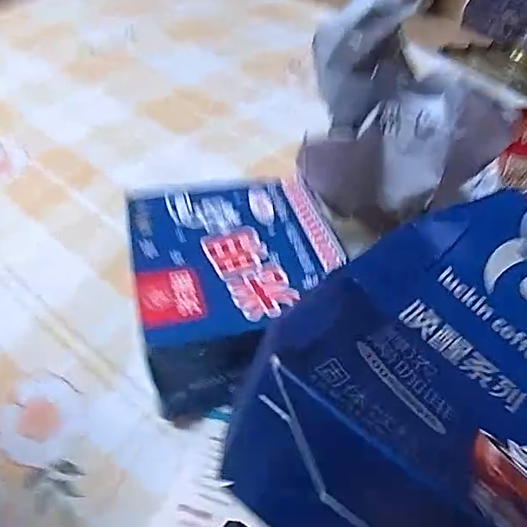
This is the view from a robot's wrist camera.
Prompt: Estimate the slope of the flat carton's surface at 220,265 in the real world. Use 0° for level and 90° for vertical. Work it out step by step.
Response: Normal (right, down, forward): [0.05, -0.75, -0.65]
Up: [0.11, -0.71, -0.70]
Result: 5°

